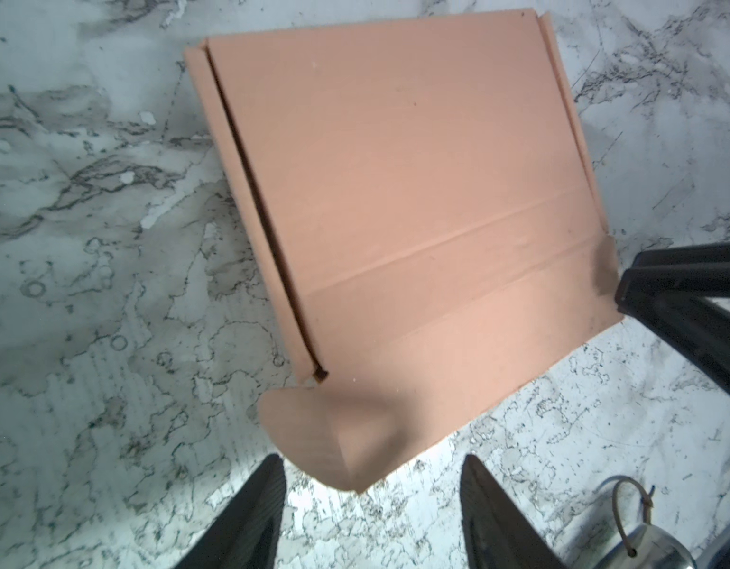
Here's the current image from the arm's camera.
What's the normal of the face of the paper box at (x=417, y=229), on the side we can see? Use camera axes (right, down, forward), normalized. [0.33, -0.09, -0.94]
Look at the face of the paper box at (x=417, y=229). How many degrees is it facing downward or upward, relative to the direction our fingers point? 31° upward.
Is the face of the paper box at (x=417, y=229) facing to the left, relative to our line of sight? No.
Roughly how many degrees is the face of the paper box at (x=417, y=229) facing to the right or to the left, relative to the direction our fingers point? 23° to the right.
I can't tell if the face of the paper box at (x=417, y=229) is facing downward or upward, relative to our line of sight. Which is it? Upward.
